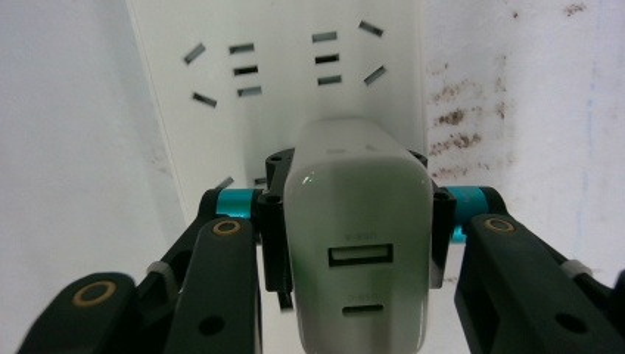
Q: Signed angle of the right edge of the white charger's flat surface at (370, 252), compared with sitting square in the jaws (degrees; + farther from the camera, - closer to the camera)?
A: 1
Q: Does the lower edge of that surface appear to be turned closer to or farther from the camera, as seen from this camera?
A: Farther from the camera
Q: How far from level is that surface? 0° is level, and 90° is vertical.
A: 1°
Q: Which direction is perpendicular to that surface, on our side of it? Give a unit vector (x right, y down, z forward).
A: x=0.03, y=0.30, z=-0.95
